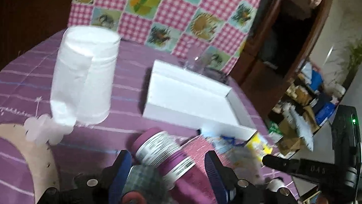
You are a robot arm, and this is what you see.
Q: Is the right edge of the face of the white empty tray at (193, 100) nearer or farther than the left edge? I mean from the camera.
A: farther
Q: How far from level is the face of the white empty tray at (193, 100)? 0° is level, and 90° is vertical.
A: 1 degree
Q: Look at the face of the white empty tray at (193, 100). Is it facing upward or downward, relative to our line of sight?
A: upward
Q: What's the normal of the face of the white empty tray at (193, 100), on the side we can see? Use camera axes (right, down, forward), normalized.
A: x=0.39, y=-0.74, z=-0.55
